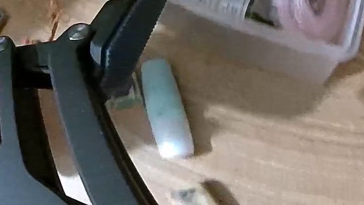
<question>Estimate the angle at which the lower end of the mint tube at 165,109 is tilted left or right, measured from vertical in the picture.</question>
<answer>right by 15°</answer>
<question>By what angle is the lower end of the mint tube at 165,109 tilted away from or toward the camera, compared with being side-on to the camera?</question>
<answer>toward the camera by 17°</answer>
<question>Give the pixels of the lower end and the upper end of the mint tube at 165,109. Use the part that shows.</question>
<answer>180,158 and 153,58</answer>
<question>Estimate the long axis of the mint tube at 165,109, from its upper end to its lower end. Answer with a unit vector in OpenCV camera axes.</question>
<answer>x=0.22, y=0.93, z=-0.29</answer>
